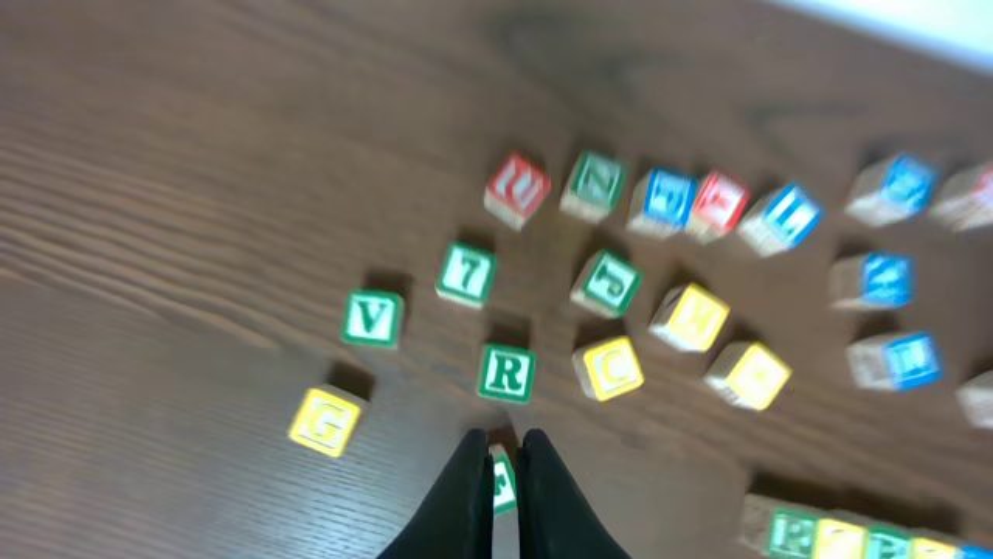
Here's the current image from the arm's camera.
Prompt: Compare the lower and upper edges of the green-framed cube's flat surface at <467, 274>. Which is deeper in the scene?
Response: Upper

